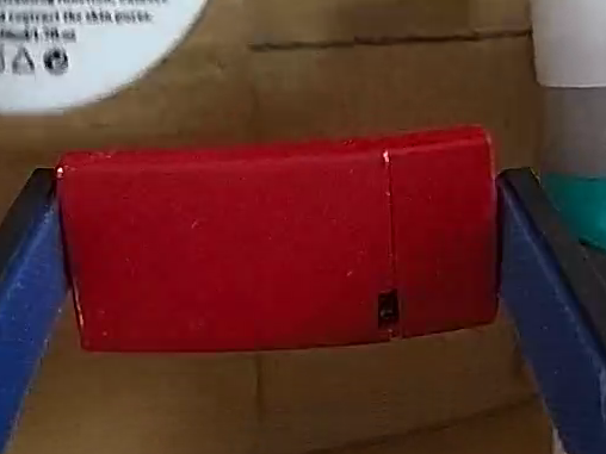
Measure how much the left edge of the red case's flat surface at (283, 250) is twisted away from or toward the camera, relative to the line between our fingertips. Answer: 1° away from the camera
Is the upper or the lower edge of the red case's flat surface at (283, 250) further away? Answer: The lower edge
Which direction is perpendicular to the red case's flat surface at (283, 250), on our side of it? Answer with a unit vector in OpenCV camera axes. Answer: x=0.03, y=0.32, z=-0.95
